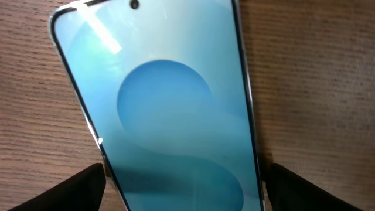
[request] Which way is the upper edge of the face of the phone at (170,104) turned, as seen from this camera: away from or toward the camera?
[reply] Toward the camera
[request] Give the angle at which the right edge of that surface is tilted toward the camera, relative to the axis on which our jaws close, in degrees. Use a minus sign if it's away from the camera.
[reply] 2
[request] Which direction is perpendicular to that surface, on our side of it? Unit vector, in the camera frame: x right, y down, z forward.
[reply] [-0.03, 0.31, -0.95]
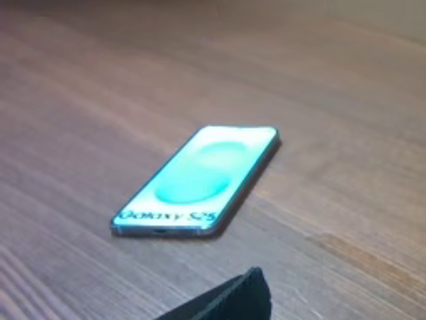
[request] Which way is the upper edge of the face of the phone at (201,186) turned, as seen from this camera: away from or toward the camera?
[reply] Away from the camera
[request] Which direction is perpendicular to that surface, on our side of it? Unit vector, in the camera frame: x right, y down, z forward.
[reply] [-0.15, -0.86, -0.48]
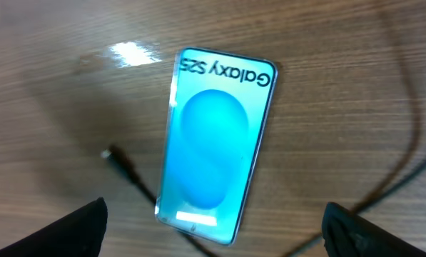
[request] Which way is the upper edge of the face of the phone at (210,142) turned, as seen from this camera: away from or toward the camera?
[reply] Toward the camera
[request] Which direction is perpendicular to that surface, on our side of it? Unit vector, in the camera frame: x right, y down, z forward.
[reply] [-0.30, 0.21, -0.93]
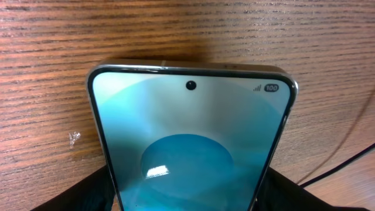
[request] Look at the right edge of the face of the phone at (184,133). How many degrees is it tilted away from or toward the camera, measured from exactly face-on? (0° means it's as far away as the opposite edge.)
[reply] 0 degrees
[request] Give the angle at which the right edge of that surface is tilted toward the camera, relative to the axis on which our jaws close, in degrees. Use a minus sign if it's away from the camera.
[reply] -1
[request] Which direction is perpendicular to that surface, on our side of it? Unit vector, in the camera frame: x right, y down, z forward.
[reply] [0.02, 0.50, -0.86]
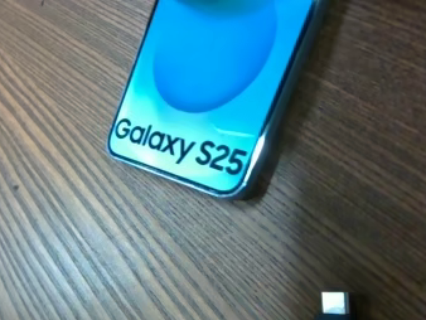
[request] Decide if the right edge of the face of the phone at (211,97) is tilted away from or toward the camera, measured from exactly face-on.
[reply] Toward the camera
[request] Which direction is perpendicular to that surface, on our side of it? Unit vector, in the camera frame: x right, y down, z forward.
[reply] [-0.44, -0.25, -0.86]
